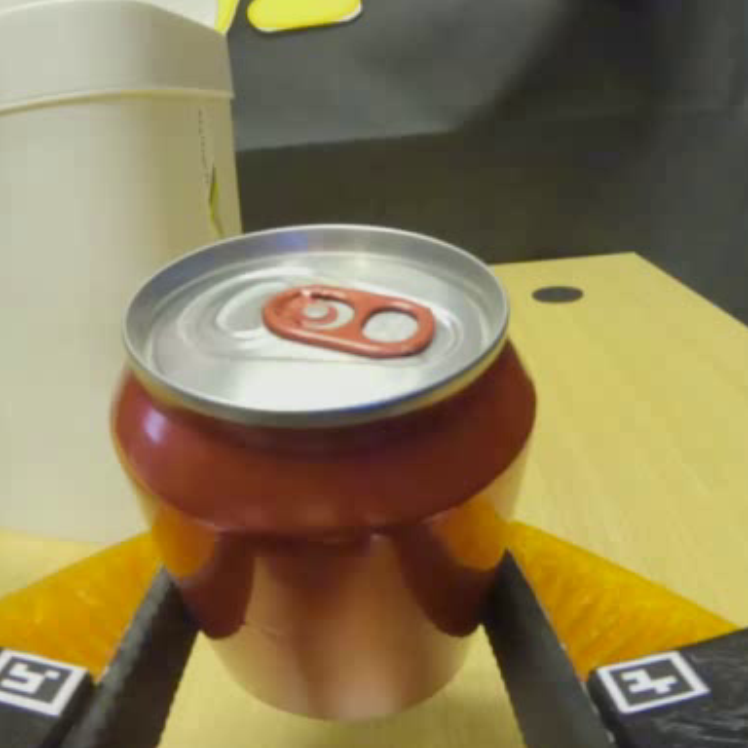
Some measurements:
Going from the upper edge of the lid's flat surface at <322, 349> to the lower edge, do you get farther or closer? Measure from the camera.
closer
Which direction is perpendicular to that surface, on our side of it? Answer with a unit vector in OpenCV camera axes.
[-0.04, -0.72, -0.69]
